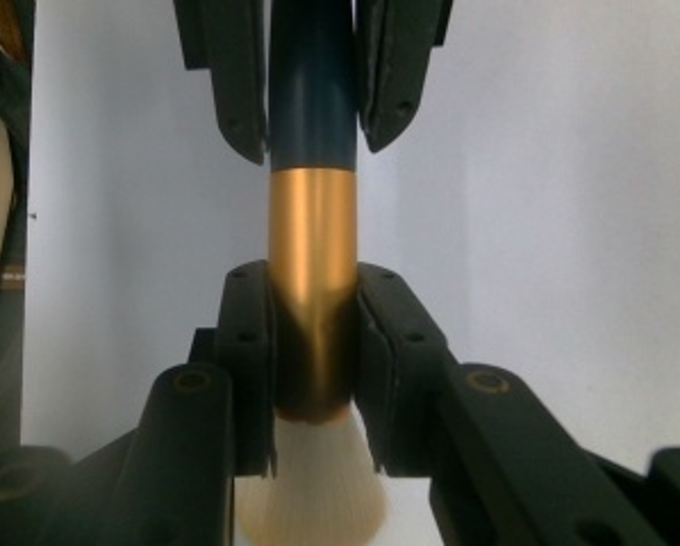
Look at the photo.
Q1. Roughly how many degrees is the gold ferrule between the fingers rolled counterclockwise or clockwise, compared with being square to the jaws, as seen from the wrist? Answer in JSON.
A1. {"direction": "counterclockwise", "degrees": 1}

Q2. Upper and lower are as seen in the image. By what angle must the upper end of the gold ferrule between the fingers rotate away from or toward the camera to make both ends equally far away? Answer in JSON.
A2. {"turn": "away", "degrees": 3}

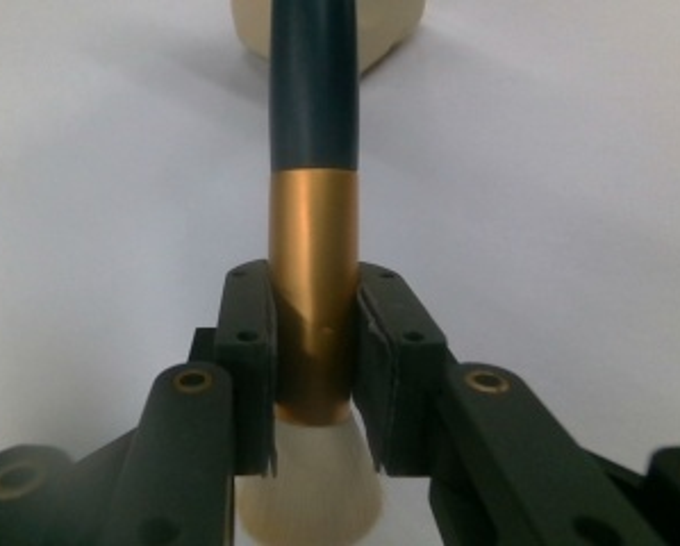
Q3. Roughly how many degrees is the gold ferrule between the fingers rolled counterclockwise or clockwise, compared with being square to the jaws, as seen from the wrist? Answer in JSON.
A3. {"direction": "counterclockwise", "degrees": 1}

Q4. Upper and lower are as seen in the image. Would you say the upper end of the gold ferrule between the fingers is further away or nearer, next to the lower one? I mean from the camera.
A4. nearer

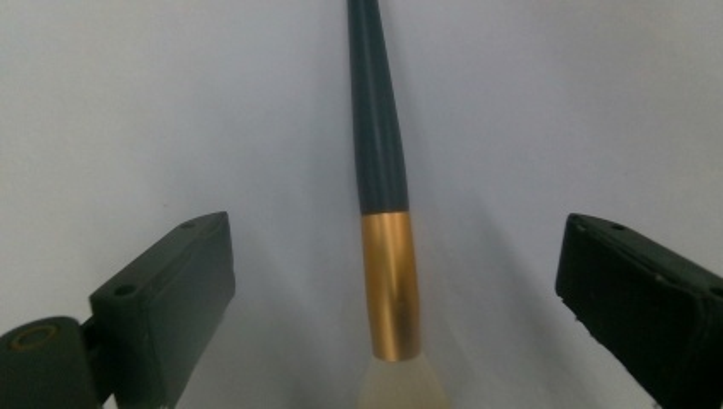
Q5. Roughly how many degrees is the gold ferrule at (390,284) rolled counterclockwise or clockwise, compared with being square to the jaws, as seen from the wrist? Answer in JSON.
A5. {"direction": "counterclockwise", "degrees": 6}

